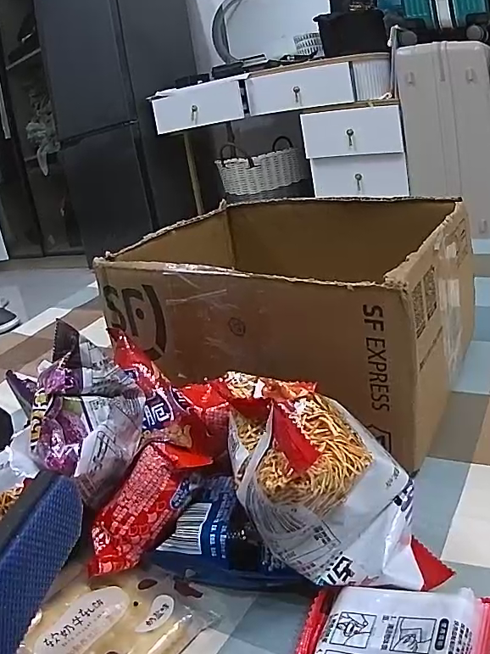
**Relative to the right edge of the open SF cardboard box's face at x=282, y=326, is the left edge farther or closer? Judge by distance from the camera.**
Farther.

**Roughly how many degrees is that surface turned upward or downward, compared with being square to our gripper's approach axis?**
17 deg down.

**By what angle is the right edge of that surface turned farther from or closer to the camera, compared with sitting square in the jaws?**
28 deg closer.

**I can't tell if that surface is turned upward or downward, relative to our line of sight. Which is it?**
Down.

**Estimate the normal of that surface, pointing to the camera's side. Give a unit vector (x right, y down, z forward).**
x=-0.54, y=0.46, z=-0.70

